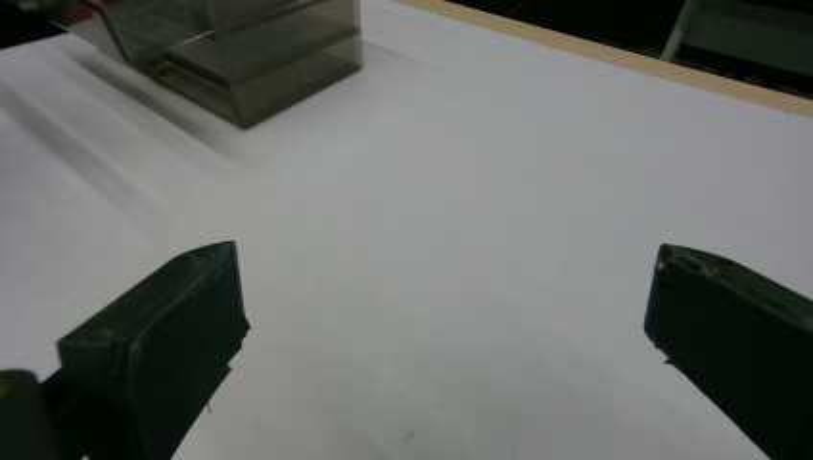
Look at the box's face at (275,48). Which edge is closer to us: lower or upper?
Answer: Upper
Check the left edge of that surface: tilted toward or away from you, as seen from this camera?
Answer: Toward
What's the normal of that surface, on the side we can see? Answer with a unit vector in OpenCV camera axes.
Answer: (0.79, 0.45, -0.40)
